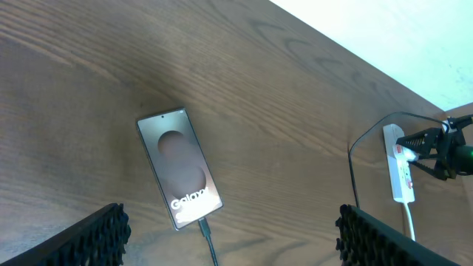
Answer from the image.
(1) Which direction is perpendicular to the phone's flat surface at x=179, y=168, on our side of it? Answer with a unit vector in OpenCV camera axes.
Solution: (0.46, -0.28, -0.84)
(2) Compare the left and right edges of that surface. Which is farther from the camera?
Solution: right
